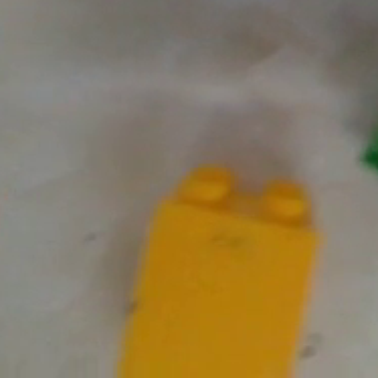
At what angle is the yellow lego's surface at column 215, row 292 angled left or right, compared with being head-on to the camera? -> 4 degrees left
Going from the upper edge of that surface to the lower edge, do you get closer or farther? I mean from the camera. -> farther
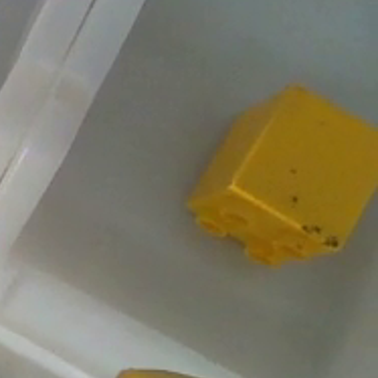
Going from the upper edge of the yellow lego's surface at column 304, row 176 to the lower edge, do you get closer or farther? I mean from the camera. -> closer
